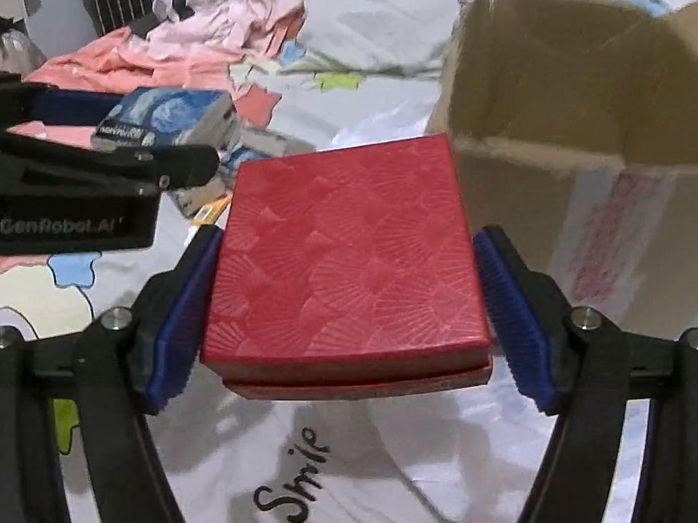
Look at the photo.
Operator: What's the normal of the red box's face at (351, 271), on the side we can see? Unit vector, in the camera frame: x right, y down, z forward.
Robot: (-0.18, -0.41, -0.89)
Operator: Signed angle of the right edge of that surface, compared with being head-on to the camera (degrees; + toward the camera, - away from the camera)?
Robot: 11
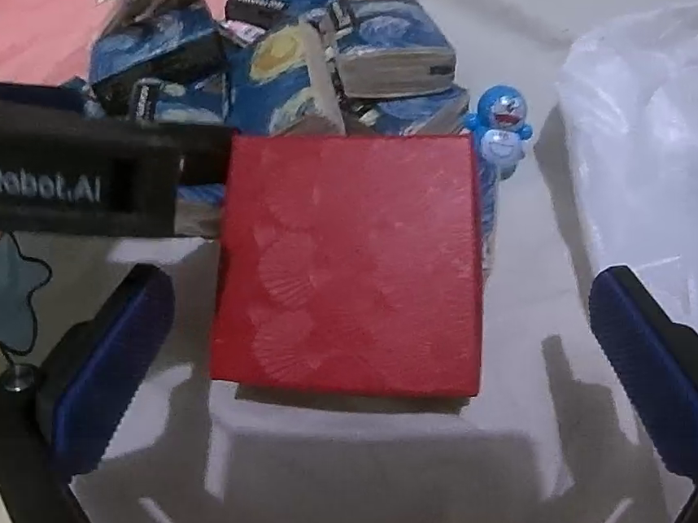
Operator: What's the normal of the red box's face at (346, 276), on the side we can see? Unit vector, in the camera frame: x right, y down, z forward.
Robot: (-0.18, -0.14, -0.98)
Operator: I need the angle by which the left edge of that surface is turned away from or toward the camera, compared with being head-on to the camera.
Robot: away from the camera by 10 deg
